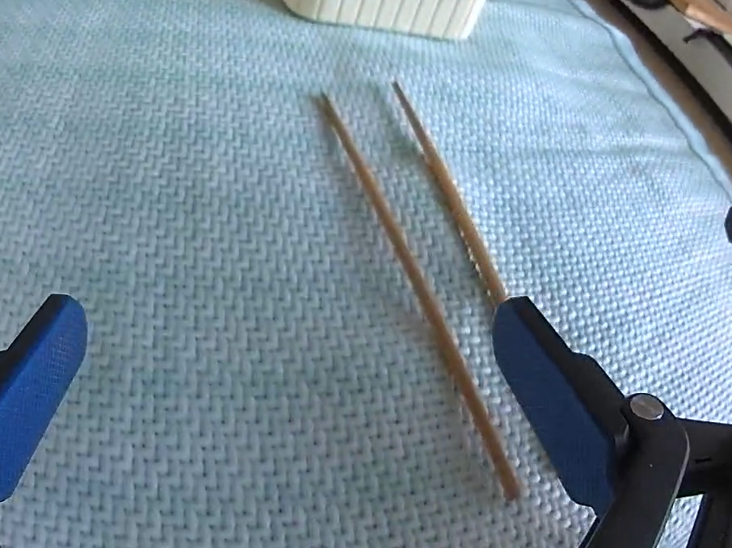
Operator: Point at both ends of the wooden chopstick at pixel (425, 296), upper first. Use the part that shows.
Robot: (324, 95) and (516, 498)
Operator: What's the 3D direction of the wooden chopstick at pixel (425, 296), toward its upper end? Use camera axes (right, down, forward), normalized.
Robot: x=-0.36, y=-0.84, z=0.41
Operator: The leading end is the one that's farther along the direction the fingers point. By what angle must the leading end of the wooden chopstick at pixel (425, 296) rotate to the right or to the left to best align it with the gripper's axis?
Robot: Turn it to the right by 19 degrees.
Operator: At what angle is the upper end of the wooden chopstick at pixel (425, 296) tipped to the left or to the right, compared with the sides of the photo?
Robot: To the left by 25 degrees.
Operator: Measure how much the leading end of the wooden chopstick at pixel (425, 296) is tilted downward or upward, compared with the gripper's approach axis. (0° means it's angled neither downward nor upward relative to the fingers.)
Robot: Upward by 33 degrees.
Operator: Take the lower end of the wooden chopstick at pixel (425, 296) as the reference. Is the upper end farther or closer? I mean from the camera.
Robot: Farther.
